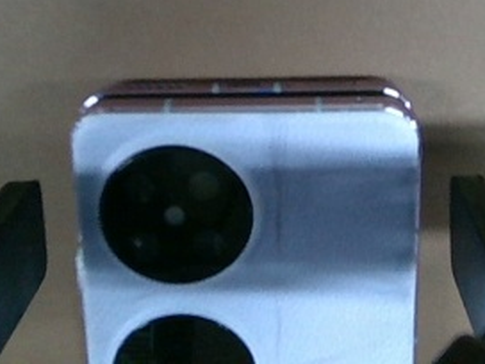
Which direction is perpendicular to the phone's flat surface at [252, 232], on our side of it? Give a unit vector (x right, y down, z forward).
(-0.04, 0.49, -0.87)
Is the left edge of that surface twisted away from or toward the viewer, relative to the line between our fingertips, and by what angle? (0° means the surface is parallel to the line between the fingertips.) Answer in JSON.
{"direction": "toward", "degrees": 1}
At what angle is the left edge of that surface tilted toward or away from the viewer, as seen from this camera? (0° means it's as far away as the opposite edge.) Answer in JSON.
{"direction": "away", "degrees": 2}
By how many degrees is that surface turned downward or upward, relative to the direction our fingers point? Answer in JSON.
{"direction": "down", "degrees": 3}
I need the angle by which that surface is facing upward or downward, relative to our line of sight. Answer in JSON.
{"direction": "down", "degrees": 33}
